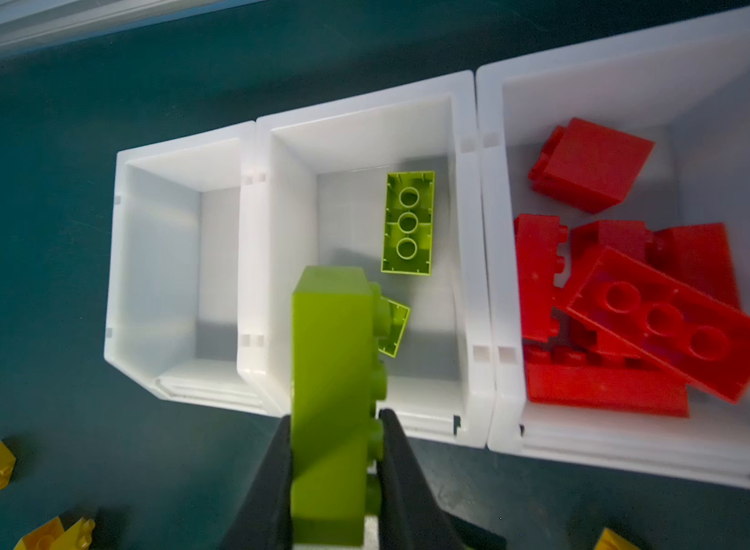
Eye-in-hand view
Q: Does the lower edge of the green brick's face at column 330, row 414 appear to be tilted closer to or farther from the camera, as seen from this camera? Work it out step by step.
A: Normal (right, down, forward): (0.12, 0.11, -0.99)
Result: farther from the camera
